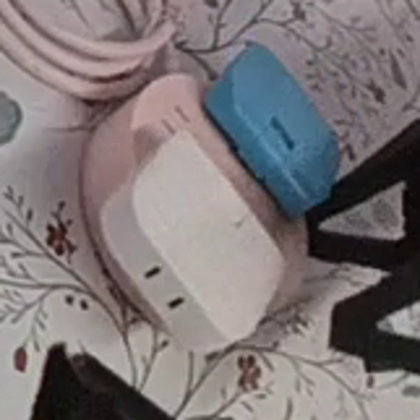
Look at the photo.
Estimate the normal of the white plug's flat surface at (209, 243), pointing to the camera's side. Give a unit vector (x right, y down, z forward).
(0.76, -0.24, -0.60)
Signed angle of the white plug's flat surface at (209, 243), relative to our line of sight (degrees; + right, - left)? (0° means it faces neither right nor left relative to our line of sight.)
51
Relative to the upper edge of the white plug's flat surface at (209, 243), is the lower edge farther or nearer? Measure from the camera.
Nearer
